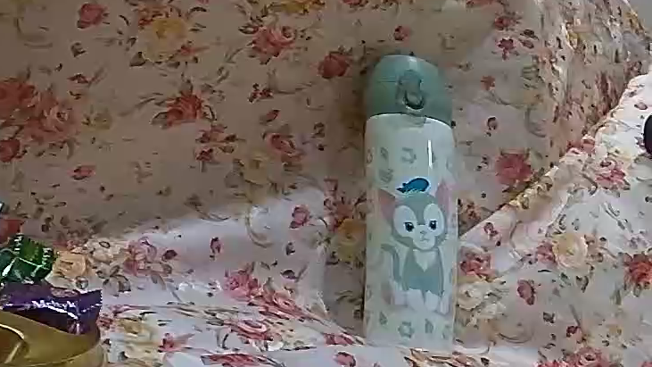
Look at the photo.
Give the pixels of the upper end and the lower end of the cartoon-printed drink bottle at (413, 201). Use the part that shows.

(406, 55) and (405, 347)

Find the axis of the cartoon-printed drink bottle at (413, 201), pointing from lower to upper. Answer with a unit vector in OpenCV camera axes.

x=0.05, y=-0.99, z=0.15

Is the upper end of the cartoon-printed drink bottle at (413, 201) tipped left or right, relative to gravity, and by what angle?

12° left

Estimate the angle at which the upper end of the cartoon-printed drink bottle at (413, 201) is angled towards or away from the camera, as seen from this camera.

8° away from the camera

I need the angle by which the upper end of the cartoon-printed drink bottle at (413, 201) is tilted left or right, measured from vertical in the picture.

0°

